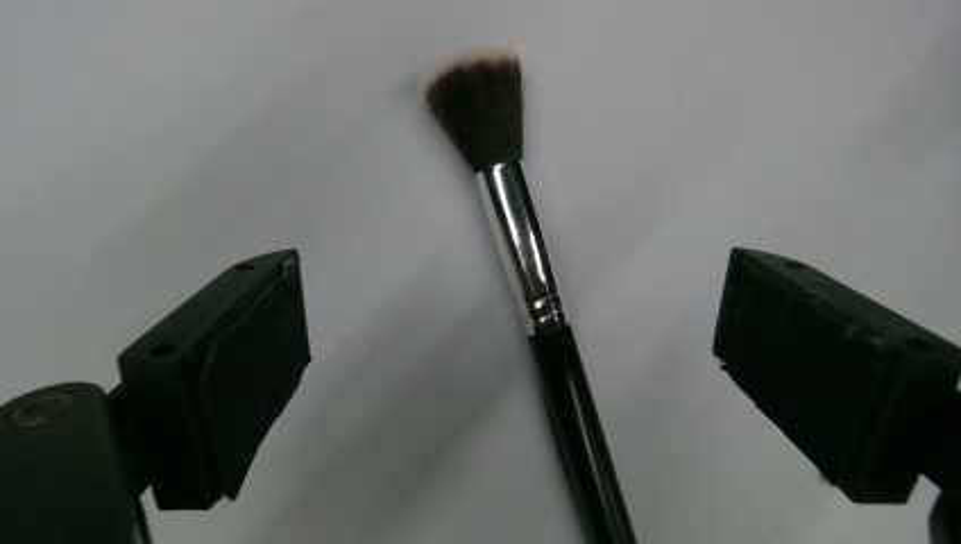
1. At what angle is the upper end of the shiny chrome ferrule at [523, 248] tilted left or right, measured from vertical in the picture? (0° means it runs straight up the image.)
Left by 17 degrees
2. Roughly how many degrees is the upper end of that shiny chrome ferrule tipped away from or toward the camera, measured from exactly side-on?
Away by 6 degrees
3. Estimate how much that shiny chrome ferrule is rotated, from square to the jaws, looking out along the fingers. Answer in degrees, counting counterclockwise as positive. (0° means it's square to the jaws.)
18
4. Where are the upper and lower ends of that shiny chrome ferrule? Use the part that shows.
[497, 164] and [547, 332]
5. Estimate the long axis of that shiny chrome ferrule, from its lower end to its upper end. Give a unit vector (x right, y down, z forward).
x=-0.28, y=-0.96, z=0.07
